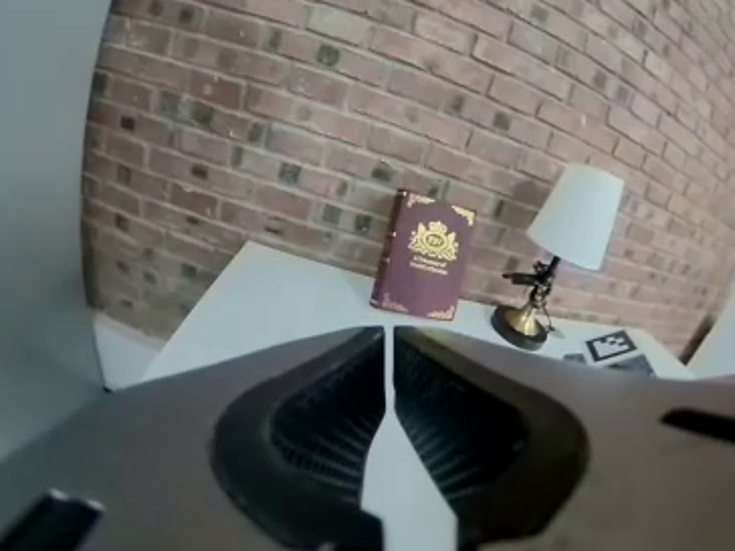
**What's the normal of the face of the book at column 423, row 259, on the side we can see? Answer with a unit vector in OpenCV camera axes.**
[0.20, 0.14, -0.97]

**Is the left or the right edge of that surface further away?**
the right edge

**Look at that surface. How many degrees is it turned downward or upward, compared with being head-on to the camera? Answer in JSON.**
{"direction": "down", "degrees": 5}

